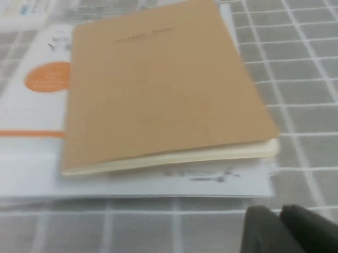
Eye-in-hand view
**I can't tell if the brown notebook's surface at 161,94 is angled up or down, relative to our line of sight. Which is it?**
up

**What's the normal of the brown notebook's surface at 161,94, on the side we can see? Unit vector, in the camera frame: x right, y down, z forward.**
(-0.12, -0.74, -0.66)

